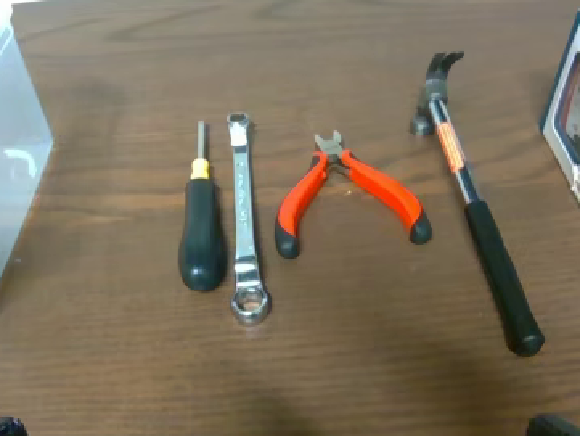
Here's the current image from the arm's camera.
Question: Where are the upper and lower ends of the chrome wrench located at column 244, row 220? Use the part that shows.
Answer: column 238, row 113 and column 251, row 324

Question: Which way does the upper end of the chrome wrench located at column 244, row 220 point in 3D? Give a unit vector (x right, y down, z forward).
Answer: (-0.10, -0.68, 0.72)

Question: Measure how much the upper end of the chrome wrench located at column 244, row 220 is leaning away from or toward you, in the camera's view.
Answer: 49 deg away.

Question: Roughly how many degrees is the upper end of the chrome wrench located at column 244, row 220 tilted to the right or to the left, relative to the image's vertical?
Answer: 4 deg left.

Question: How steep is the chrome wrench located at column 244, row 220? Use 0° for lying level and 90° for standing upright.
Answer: 1 deg.

